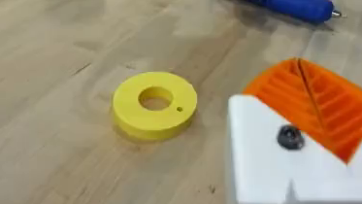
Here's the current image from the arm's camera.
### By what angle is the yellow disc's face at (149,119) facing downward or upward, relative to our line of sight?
42° upward

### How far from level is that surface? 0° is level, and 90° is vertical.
1°

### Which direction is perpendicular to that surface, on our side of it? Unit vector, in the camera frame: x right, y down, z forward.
[0.04, -0.71, -0.71]

